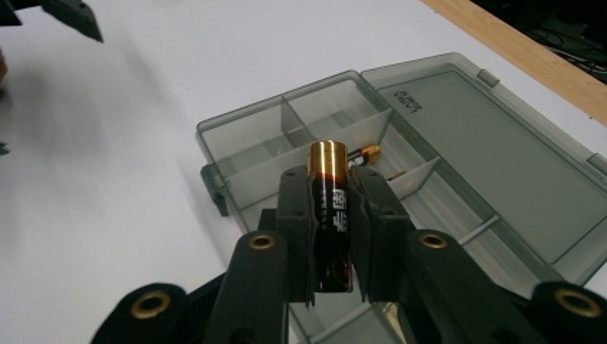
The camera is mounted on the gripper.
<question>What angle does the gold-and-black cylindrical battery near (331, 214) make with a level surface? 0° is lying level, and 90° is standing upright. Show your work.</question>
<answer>Ends: upper (328, 140); lower (334, 291)
Axis, lower to upper (right, down, forward): [-0.01, -0.93, 0.36]
Up: [0.05, -0.55, -0.83]
Result: 12 degrees</answer>
